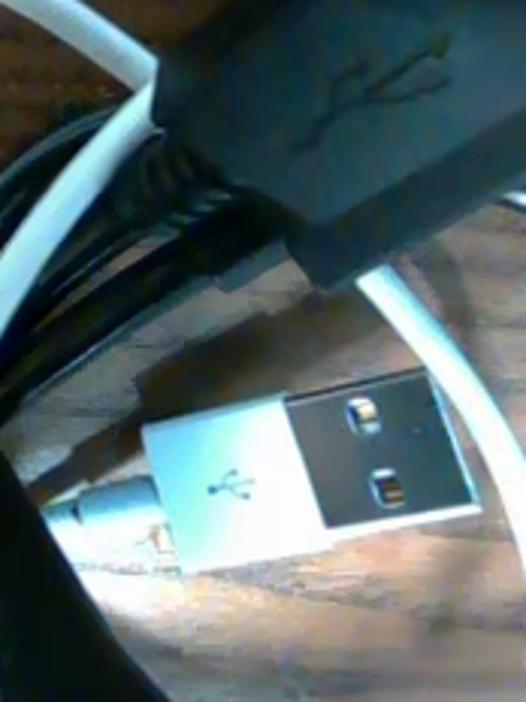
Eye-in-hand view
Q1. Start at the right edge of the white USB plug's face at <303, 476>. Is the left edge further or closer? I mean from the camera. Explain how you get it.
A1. Normal (right, down, forward): [0.29, 0.42, -0.86]
Result: closer

